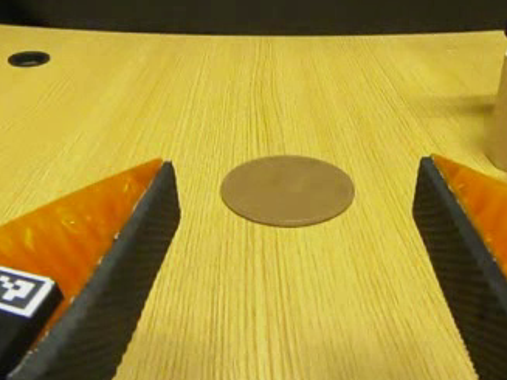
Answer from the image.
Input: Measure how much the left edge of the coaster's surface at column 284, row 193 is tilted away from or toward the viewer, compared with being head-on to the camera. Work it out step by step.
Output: Normal (right, down, forward): (0.00, -0.77, -0.64)
Result: 2 deg toward
